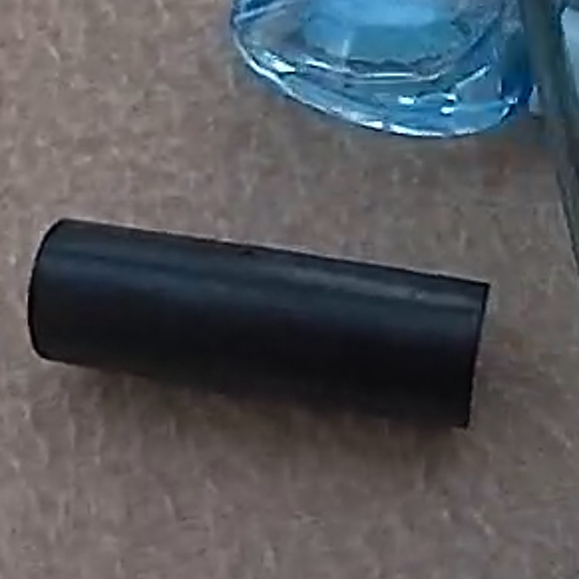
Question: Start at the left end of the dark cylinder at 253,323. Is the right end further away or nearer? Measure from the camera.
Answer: nearer

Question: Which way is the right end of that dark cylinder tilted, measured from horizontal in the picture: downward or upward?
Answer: down

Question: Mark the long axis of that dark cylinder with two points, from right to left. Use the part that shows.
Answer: 479,358 and 29,286

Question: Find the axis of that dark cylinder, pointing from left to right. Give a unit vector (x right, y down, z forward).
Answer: [0.97, 0.15, -0.20]

